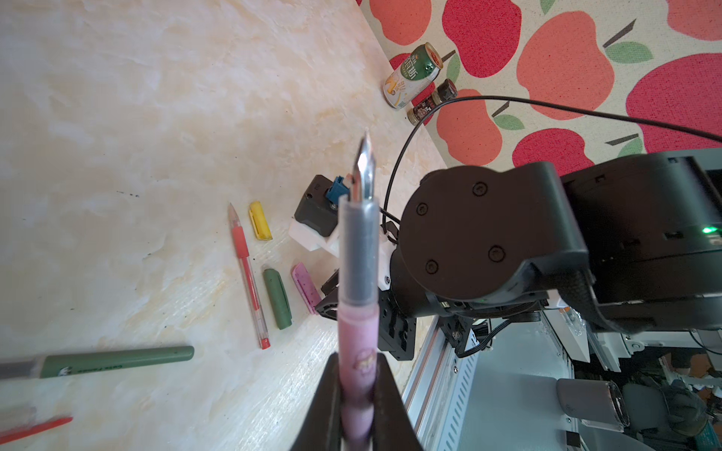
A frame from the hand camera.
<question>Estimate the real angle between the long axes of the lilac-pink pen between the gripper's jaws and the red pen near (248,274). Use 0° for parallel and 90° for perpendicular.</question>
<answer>29 degrees.</answer>
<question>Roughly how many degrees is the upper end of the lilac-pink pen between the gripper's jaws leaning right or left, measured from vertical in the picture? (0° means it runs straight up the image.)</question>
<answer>1 degree right.</answer>
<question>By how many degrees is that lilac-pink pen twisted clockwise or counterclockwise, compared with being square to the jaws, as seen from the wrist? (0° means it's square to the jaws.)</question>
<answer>1 degree clockwise.</answer>
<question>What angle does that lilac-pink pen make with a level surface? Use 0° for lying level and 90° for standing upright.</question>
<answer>31 degrees.</answer>
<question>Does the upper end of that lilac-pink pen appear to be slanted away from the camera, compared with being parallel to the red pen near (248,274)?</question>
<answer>No.</answer>
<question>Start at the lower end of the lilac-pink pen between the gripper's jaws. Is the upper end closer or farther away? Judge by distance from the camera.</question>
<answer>Closer.</answer>
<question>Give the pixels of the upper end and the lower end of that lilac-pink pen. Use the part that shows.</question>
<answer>(362,131) and (355,449)</answer>
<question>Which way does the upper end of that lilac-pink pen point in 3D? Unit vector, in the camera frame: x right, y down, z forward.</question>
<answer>[0.02, -0.95, -0.30]</answer>
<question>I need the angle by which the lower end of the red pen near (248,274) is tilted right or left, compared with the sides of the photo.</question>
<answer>14 degrees right.</answer>
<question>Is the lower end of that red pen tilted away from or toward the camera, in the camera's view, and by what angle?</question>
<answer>2 degrees toward.</answer>
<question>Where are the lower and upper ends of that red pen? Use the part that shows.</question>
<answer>(266,348) and (230,203)</answer>
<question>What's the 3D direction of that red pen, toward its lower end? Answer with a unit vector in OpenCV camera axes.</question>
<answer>[0.30, 0.95, -0.07]</answer>
